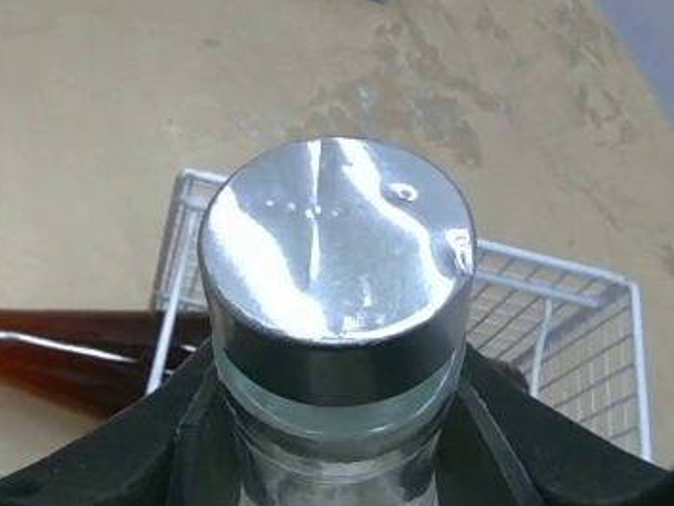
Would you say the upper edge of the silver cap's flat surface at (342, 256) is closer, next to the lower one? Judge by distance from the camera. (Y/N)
N
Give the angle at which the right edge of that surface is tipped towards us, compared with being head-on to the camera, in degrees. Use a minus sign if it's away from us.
2
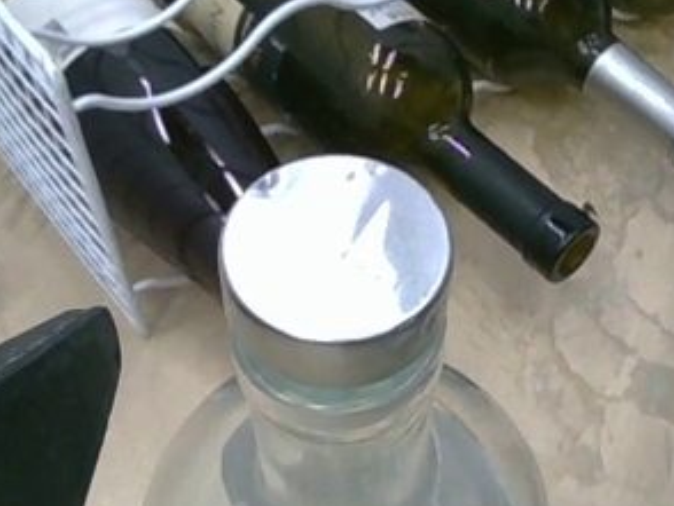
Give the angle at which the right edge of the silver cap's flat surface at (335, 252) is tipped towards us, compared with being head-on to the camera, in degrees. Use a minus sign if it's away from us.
1
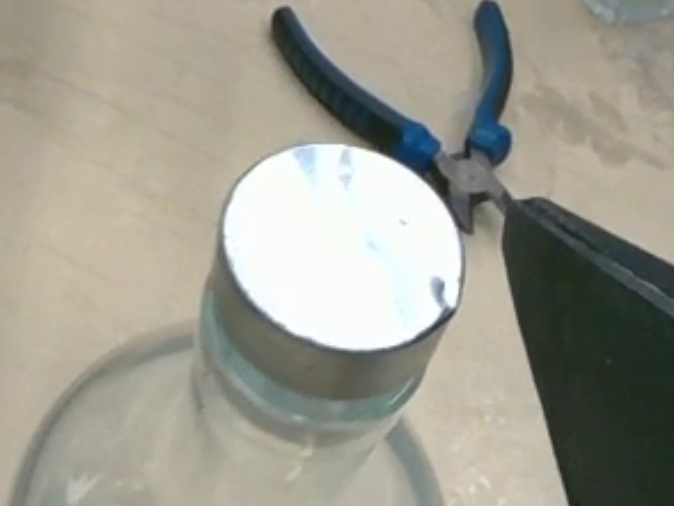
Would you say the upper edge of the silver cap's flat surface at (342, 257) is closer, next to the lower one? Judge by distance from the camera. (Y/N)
N
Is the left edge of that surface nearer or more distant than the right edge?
nearer
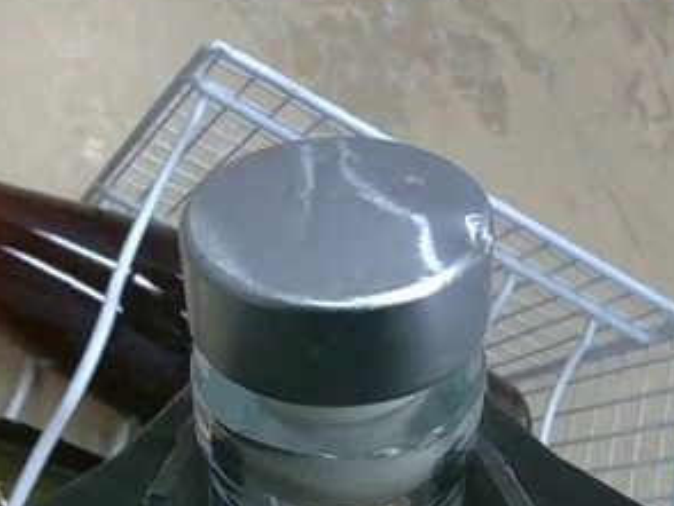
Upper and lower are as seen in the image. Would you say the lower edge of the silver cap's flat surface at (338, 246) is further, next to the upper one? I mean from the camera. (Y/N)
N
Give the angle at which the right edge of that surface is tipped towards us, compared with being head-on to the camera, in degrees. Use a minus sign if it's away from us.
2
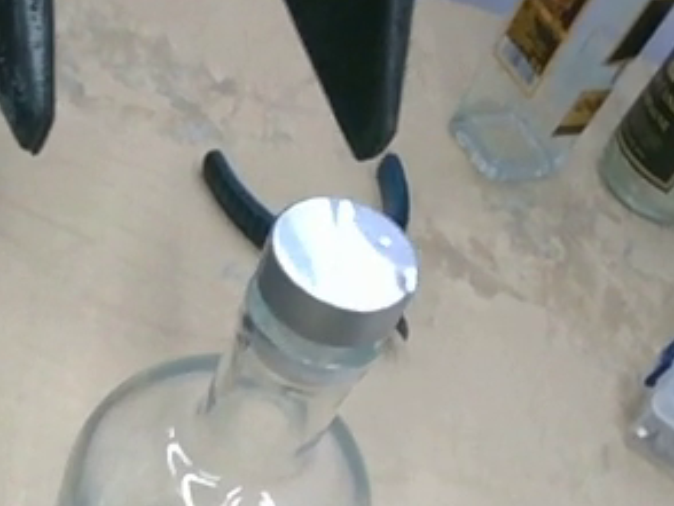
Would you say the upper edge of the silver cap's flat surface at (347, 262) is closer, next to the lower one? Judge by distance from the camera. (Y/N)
N
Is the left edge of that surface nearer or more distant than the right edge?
nearer
